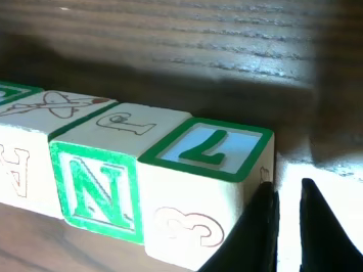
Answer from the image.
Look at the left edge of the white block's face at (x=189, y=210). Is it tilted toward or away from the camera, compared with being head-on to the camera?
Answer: Away from the camera
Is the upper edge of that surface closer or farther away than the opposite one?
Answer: Closer
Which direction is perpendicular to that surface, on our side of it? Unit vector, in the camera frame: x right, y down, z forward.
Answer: x=-0.46, y=0.38, z=-0.81
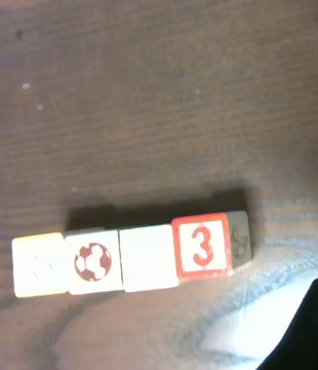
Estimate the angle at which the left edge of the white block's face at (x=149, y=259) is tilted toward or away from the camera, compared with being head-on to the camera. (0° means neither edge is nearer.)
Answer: 34° away from the camera
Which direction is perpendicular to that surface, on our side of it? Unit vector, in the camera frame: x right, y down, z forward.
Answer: x=-0.54, y=-0.05, z=-0.84
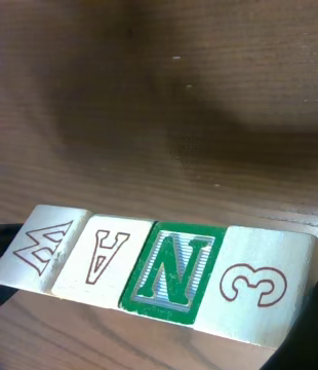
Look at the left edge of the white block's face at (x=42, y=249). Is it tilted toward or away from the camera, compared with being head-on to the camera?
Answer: Away from the camera
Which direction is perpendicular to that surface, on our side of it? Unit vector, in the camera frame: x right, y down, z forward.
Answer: x=-0.63, y=-0.41, z=-0.66
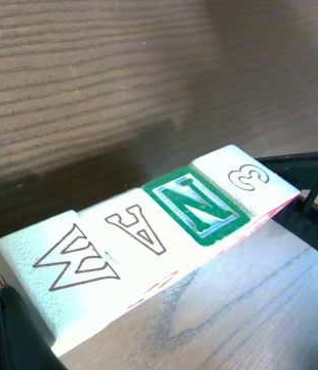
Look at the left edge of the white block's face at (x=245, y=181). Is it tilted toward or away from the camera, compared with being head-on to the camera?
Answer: Toward the camera
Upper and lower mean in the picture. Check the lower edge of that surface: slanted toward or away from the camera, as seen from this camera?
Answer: Toward the camera
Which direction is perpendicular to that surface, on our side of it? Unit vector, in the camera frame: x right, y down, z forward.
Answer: x=0.56, y=-0.56, z=-0.61
